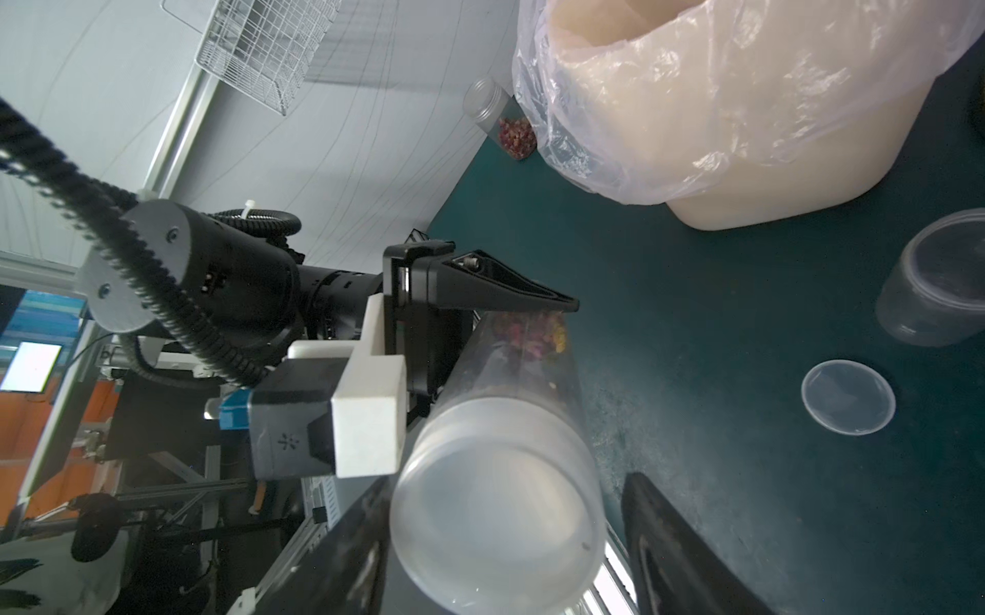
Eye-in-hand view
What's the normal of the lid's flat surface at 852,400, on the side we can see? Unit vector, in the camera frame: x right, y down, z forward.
[-0.65, -0.26, -0.71]
